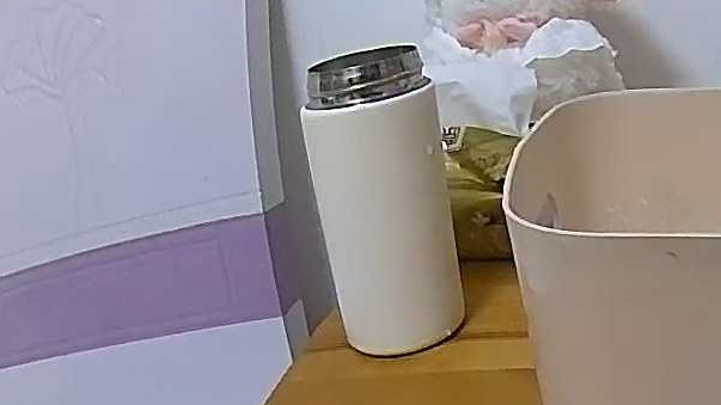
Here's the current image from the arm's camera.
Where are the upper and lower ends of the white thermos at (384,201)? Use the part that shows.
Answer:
(363,49) and (410,354)
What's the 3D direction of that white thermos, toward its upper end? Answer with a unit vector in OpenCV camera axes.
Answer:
x=-0.19, y=-0.93, z=-0.30
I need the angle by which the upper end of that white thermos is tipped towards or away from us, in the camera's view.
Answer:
19° towards
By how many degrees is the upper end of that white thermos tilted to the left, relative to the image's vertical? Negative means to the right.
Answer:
9
